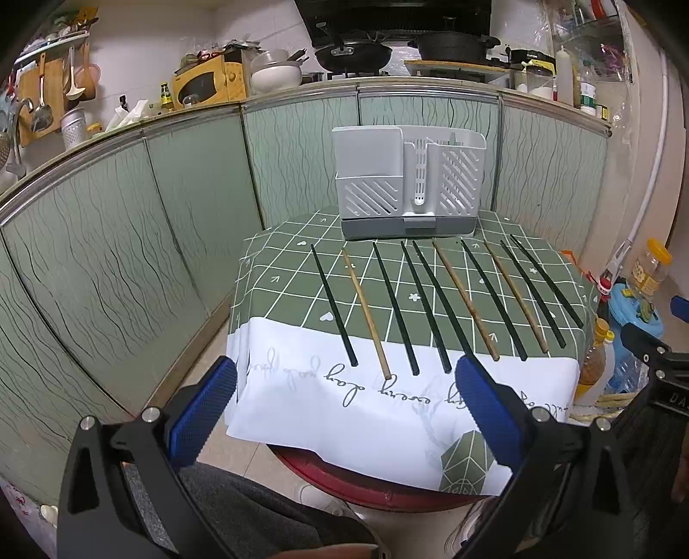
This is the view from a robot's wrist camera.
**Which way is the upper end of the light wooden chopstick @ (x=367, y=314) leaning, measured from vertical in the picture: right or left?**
left

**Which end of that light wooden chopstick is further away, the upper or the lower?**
the upper end

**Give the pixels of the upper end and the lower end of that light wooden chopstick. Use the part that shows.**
(x=343, y=248) and (x=390, y=379)

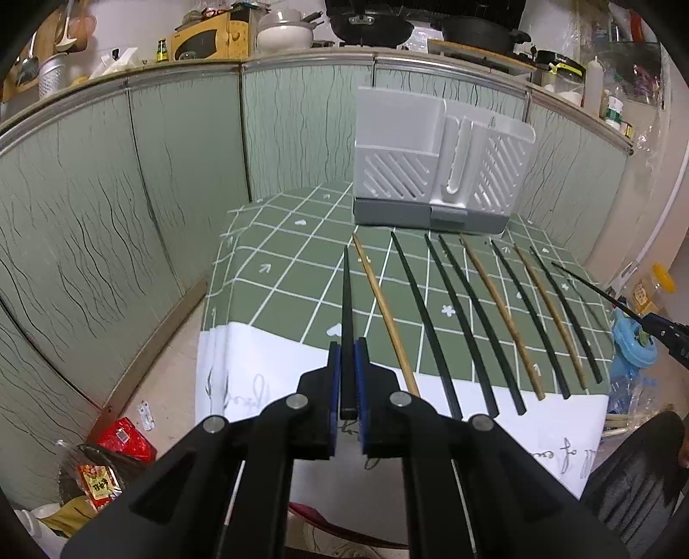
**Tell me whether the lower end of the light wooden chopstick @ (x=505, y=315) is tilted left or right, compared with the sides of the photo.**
right

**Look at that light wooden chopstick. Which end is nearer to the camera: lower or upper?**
the lower end

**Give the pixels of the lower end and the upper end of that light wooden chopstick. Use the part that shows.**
(x=542, y=399) and (x=459, y=235)

